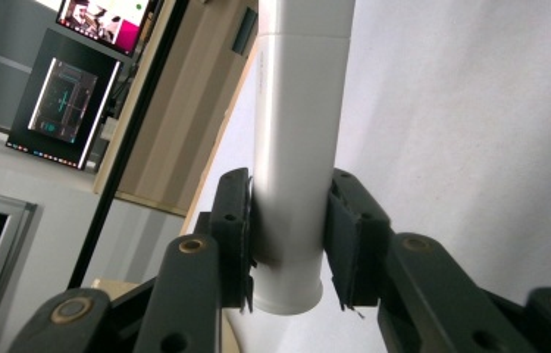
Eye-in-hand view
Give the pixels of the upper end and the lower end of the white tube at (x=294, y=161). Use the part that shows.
(x=308, y=0) and (x=281, y=314)
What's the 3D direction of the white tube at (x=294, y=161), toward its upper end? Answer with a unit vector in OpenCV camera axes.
x=0.06, y=-0.95, z=-0.29
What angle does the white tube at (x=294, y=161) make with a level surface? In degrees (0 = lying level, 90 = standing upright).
23 deg.
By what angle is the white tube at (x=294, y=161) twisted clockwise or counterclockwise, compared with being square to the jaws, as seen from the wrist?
Clockwise by 2 deg.
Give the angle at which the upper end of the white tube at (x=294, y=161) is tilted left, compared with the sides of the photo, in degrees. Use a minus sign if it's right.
-5
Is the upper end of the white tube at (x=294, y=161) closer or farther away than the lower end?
Closer.
